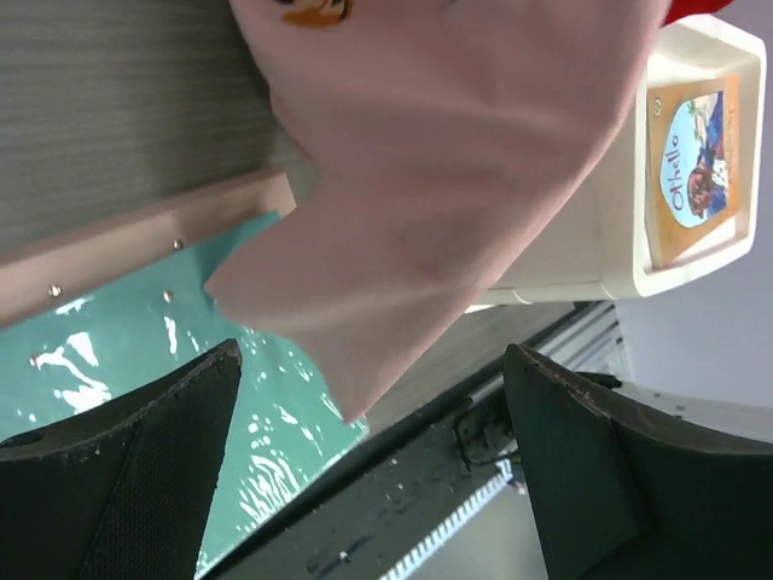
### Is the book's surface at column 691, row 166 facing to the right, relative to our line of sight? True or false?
True.

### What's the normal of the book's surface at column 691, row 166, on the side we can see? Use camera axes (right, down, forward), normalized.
(0.63, 0.05, -0.78)

